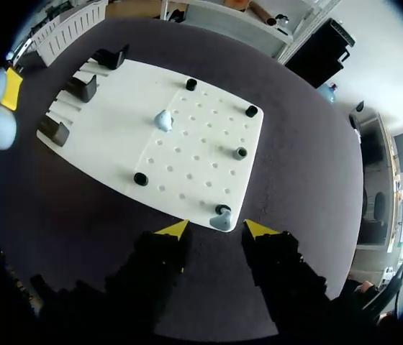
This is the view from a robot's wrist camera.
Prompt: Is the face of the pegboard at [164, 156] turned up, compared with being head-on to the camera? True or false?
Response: True

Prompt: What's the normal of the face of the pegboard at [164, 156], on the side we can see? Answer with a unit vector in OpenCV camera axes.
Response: [0.19, -0.18, -0.97]

